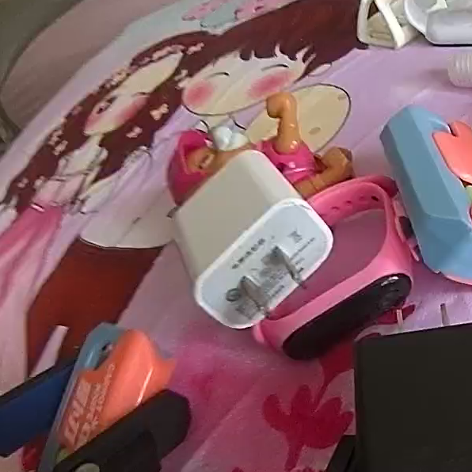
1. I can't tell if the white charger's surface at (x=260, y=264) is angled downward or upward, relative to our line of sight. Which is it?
downward
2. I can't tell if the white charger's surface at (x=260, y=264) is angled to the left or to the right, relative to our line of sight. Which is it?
to the right
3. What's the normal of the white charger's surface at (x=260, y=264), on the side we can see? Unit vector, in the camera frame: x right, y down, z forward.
x=0.25, y=0.46, z=-0.85
